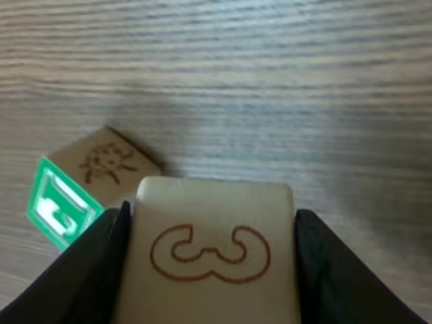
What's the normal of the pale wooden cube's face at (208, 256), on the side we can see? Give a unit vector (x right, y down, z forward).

x=0.02, y=-0.60, z=-0.80

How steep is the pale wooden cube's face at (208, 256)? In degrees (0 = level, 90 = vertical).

68 degrees

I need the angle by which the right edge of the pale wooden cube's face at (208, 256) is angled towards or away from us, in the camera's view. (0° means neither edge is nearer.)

away from us by 1 degree

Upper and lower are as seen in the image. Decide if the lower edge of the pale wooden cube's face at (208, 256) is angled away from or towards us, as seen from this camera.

towards us

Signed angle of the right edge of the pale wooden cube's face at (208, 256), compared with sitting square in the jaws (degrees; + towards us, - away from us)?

-1

